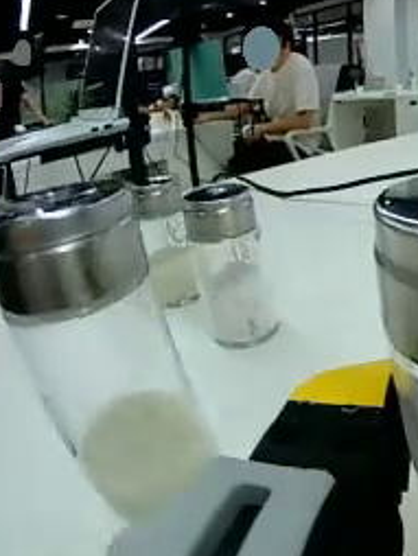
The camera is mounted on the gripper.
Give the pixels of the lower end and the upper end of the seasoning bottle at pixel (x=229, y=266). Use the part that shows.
(x=251, y=345) and (x=214, y=185)
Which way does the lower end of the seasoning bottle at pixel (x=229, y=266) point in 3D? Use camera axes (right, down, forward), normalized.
[0.22, 0.91, 0.35]
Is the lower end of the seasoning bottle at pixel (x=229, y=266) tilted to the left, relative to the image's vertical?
No
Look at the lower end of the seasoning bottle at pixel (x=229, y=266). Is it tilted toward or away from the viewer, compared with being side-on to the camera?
Away
